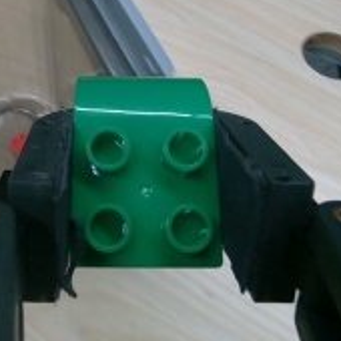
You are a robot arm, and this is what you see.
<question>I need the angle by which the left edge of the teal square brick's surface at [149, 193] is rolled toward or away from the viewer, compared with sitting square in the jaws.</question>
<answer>3 degrees away from the viewer</answer>
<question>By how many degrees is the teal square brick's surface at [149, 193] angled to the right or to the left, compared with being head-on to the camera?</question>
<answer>4 degrees to the right</answer>
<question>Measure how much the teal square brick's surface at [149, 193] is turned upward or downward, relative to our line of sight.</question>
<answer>3 degrees downward</answer>
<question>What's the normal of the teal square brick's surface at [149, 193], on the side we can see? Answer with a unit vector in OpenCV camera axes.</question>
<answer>x=0.11, y=-0.01, z=-0.99</answer>
